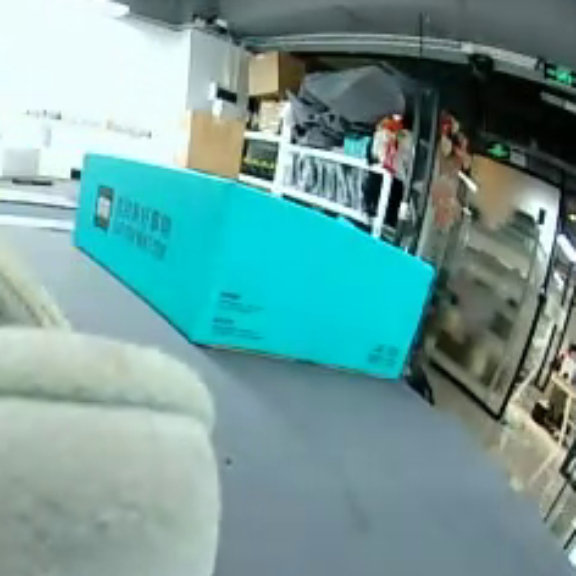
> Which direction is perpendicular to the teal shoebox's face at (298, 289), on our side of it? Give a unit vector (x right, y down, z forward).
[0.59, 0.33, -0.74]
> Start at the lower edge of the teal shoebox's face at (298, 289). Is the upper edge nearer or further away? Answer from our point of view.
nearer
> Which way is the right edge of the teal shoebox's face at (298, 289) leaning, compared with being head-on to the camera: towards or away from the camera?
away from the camera
